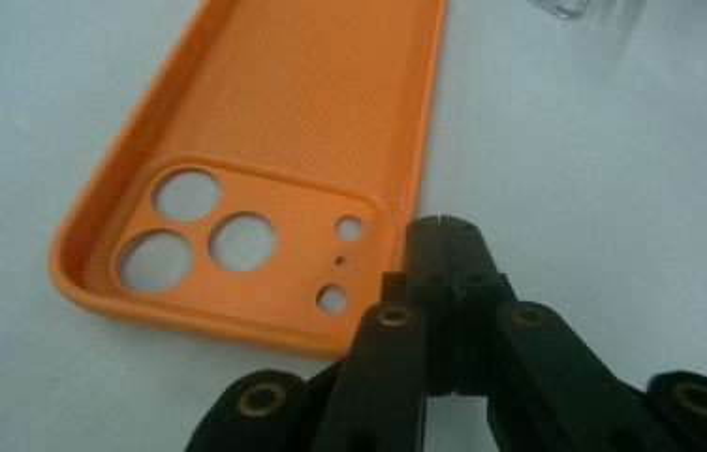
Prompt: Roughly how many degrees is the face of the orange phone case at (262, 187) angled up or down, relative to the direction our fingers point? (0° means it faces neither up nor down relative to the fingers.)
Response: up by 42°

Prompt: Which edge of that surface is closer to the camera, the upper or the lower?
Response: lower

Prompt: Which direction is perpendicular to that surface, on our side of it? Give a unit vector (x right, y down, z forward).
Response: [0.07, -0.41, -0.91]

